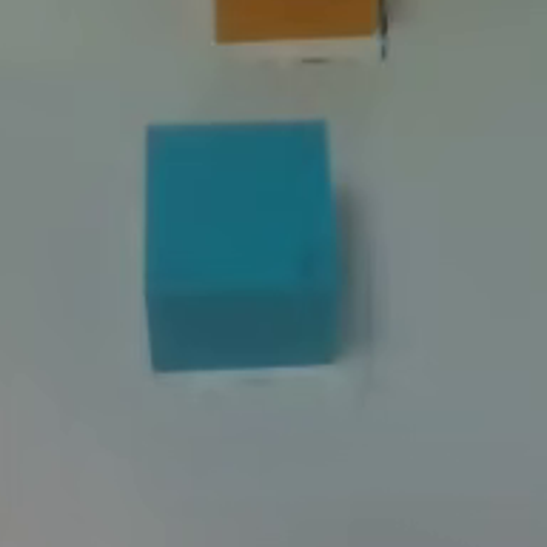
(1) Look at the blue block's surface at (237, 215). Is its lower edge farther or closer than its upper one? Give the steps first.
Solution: Normal (right, down, forward): x=0.04, y=-0.46, z=-0.89
Result: Closer
